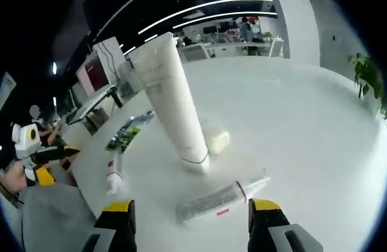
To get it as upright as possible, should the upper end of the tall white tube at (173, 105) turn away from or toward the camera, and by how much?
Turn it toward the camera by 3°
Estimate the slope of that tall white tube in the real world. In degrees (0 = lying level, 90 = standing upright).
87°
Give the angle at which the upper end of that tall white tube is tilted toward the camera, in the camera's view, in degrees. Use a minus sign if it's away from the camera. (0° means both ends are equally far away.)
30
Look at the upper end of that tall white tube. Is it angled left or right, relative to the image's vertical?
Left
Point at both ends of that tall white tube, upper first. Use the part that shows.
(148, 38) and (200, 173)
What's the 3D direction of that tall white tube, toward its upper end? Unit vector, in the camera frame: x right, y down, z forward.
x=-0.26, y=-0.80, z=-0.54
